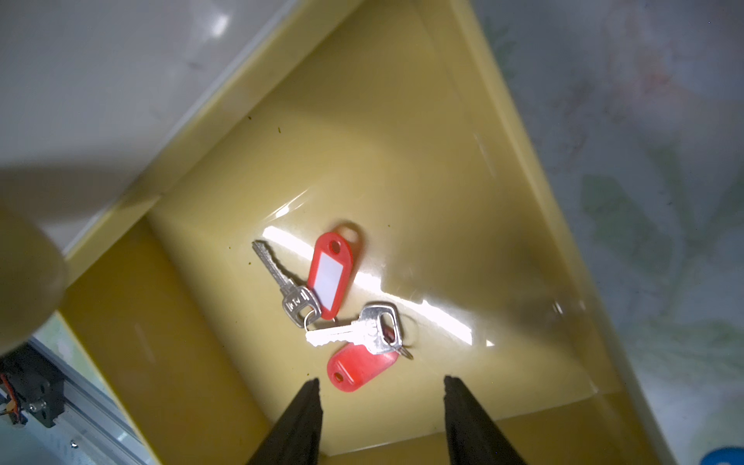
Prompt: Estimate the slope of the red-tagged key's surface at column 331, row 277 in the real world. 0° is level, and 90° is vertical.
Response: 6 degrees

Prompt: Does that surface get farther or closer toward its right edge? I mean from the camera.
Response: closer

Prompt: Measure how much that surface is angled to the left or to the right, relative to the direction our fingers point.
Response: 16 degrees left

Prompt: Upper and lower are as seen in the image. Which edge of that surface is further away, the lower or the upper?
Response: lower

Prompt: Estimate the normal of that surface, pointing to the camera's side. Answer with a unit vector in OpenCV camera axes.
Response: [-0.29, 0.29, -0.91]

